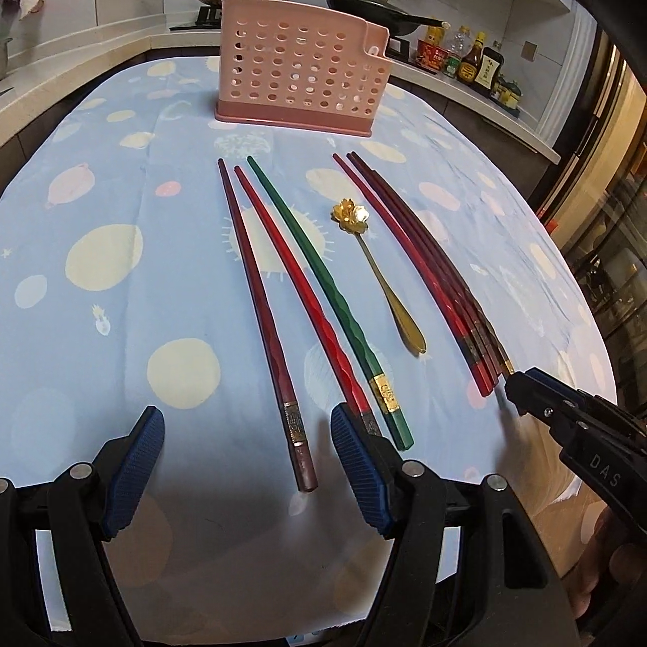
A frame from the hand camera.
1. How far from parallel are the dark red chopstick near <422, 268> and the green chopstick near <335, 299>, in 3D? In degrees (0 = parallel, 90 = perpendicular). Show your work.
Ends: upper <334, 154>; lower <489, 394>
Axis, lower to upper (right, down, forward): (-0.37, -0.84, 0.39)
Other ends: upper <248, 156>; lower <406, 449>
Other axis, lower to upper: (-0.41, -0.83, 0.36)
Result: 3 degrees.
